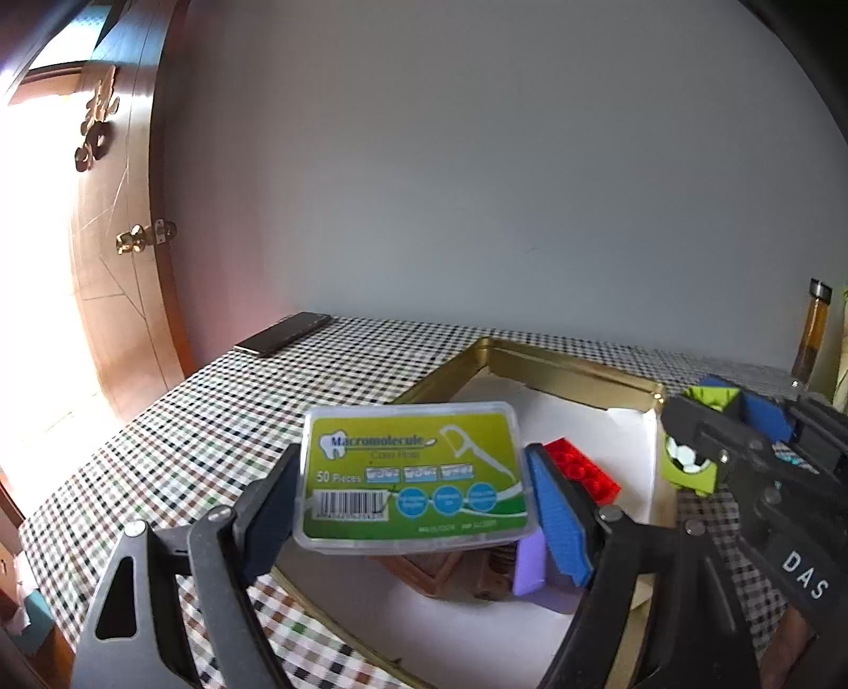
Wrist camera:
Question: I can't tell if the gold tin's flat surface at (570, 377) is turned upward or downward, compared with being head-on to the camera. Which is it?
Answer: Downward.

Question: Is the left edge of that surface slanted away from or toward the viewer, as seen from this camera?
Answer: Away from the viewer.

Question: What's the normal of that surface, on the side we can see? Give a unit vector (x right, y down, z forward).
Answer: x=-0.57, y=0.32, z=-0.75

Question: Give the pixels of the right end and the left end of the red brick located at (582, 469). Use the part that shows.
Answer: (615, 500) and (547, 439)

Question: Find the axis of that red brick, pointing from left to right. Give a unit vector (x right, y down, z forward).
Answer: x=0.39, y=0.35, z=-0.85

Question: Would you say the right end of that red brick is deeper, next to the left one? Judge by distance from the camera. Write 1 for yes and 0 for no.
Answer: 0

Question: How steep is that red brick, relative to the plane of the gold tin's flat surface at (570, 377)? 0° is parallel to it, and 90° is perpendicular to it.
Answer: 32°.

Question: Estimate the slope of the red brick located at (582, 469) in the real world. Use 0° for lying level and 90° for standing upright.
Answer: 1°.

